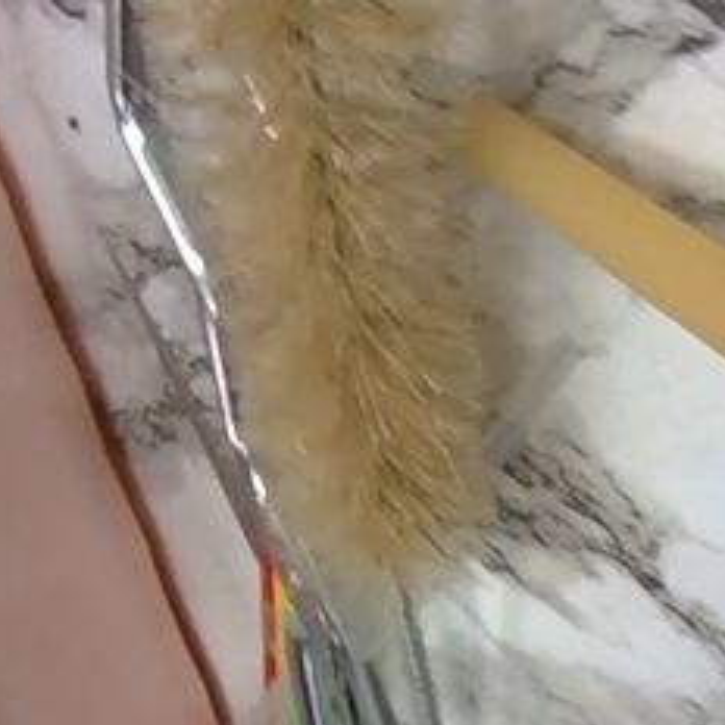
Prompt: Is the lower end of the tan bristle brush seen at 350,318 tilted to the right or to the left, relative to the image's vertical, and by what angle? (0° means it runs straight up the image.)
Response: To the right by 9°

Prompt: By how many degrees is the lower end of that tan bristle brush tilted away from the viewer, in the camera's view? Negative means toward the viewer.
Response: 16

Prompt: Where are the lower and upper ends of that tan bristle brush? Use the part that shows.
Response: 394,597 and 301,1

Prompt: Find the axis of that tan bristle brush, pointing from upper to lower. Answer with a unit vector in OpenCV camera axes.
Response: (0.10, 0.95, 0.29)

